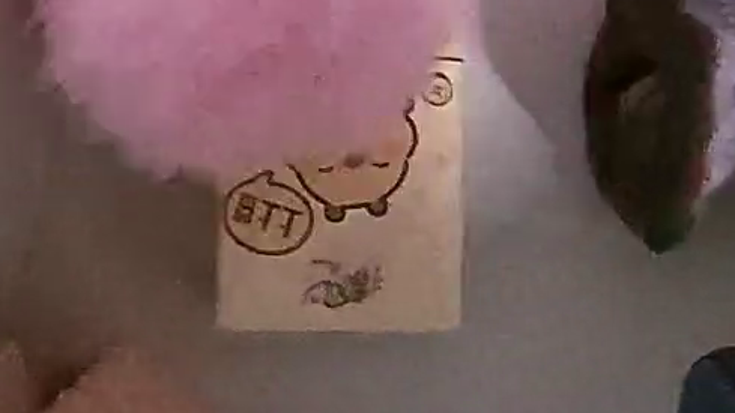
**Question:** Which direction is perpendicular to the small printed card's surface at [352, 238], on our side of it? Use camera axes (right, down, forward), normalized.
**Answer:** x=0.16, y=0.03, z=-0.99

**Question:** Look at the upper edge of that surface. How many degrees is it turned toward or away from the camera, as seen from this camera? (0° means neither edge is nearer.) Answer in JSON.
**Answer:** {"direction": "toward", "degrees": 4}

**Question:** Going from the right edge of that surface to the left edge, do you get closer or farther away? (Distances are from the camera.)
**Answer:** closer

